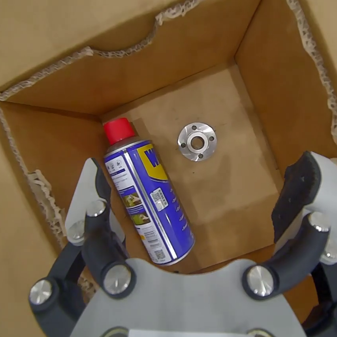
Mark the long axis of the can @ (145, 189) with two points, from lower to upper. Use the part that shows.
(177, 262) and (115, 119)
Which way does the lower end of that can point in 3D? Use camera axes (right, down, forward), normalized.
(0.39, 0.92, 0.07)
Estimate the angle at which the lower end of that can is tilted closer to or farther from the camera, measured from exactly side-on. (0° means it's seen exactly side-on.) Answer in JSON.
{"direction": "farther", "degrees": 8}
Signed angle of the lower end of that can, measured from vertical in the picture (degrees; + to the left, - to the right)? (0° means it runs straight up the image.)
-23
